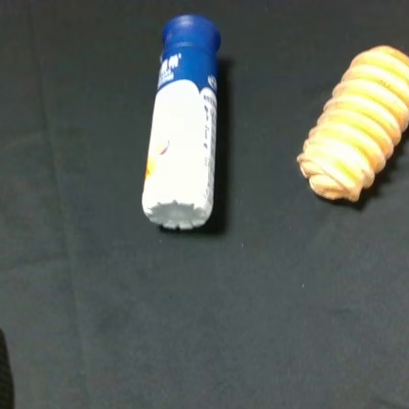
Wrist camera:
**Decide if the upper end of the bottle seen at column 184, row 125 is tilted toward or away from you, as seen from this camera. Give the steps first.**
Ends: upper column 195, row 14; lower column 175, row 229
Axis, lower to upper (right, down, forward): (0.06, -0.87, 0.49)
Result: away from me

